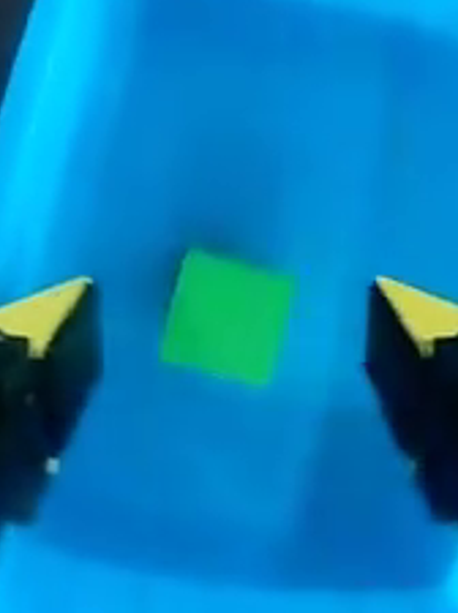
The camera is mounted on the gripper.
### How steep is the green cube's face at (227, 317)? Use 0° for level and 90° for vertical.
3 deg.

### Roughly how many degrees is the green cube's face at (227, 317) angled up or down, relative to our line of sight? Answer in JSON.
{"direction": "down", "degrees": 11}

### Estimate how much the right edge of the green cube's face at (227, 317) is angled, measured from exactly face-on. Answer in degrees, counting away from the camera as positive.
4

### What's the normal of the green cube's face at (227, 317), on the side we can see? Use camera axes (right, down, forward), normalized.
(0.07, 0.17, -0.98)

